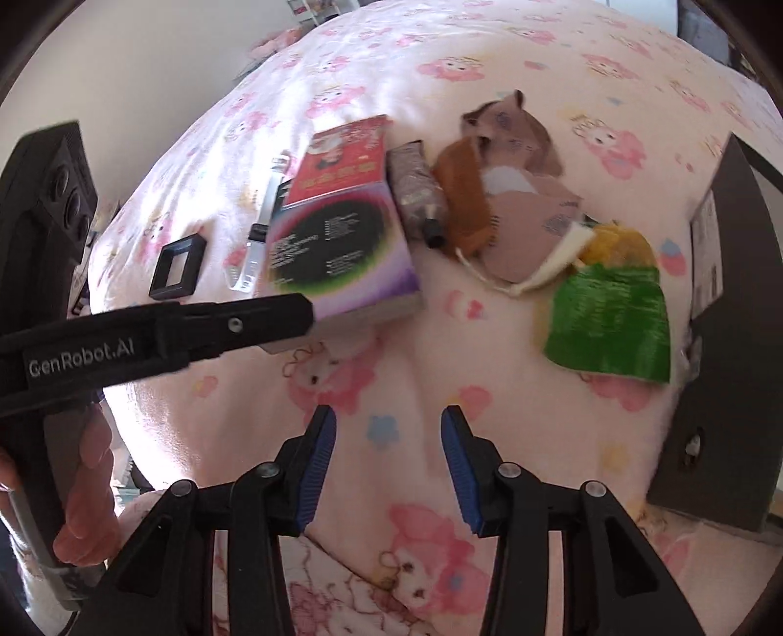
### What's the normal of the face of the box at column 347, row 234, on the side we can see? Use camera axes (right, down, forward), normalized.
x=-0.22, y=-0.48, z=-0.85

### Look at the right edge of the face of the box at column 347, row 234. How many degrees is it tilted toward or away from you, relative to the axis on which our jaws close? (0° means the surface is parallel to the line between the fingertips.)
14° toward me

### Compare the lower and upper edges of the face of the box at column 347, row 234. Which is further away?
the upper edge

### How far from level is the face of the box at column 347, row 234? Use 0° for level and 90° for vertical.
8°

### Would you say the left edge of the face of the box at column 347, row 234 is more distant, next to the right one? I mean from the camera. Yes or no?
yes

